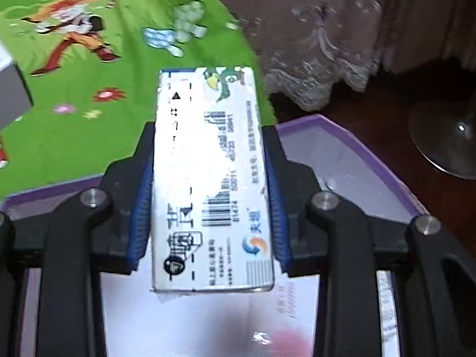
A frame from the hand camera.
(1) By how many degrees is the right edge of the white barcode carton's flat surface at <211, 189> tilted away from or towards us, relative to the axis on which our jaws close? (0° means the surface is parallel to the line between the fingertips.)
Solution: 2 degrees away from us
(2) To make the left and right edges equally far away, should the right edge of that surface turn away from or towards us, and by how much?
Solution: turn it 2 degrees towards us
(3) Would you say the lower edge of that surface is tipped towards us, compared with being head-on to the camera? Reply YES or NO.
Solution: YES
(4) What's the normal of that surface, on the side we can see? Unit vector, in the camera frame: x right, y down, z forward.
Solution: (0.10, -0.33, -0.94)
